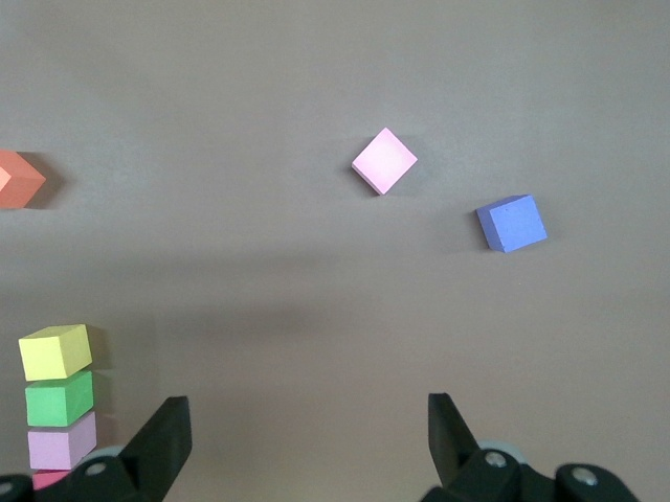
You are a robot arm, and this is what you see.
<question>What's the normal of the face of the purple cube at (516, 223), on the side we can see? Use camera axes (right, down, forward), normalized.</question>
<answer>(-0.07, 0.11, -0.99)</answer>
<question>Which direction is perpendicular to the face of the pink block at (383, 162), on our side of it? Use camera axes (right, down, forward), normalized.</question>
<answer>(-0.06, 0.14, -0.99)</answer>
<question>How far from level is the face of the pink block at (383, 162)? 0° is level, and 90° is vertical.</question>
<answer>1 degree</answer>
